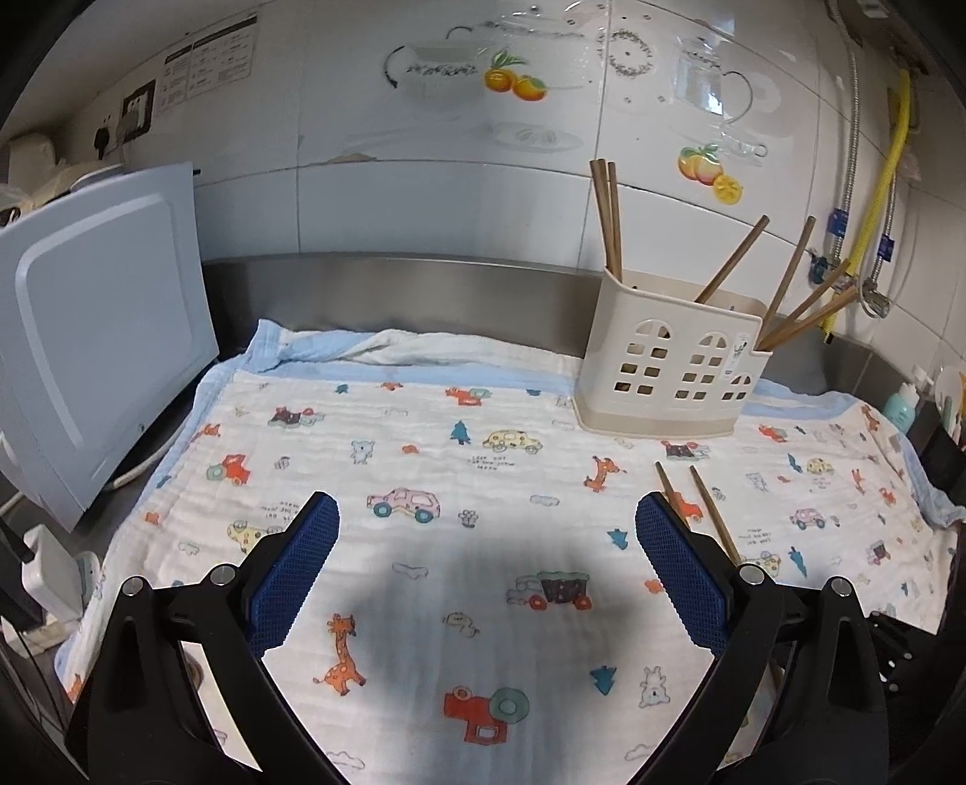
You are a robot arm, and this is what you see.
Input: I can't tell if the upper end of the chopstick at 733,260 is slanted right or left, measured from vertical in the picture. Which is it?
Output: Right.
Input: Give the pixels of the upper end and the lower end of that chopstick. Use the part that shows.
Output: 767,216 and 697,304
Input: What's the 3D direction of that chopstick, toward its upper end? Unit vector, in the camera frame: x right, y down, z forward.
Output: x=0.49, y=-0.67, z=-0.56
